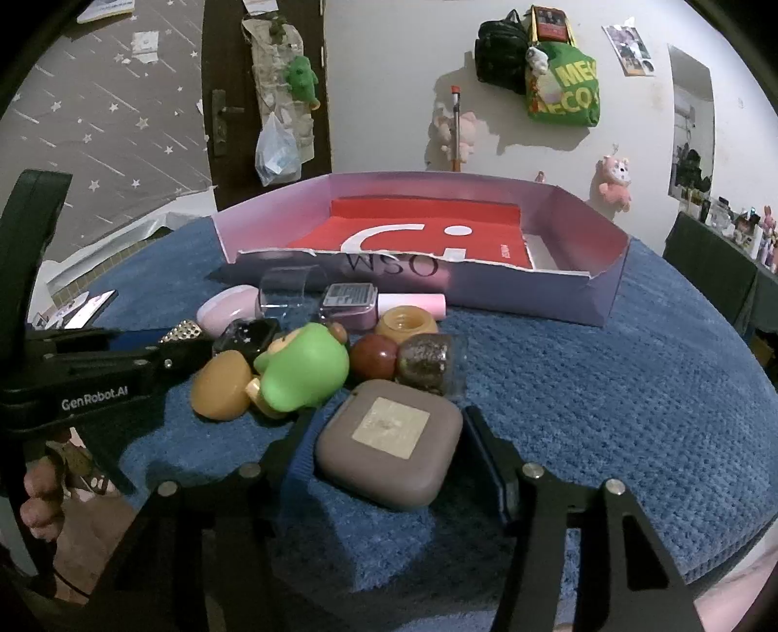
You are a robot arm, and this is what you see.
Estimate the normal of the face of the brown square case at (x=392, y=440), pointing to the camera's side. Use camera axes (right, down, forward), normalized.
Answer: x=-0.03, y=-0.81, z=-0.59
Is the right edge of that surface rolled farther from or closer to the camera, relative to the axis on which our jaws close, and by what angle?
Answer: 2° closer to the camera.
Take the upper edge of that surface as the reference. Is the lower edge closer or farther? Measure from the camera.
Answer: Closer.
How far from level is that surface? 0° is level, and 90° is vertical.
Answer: 2°.
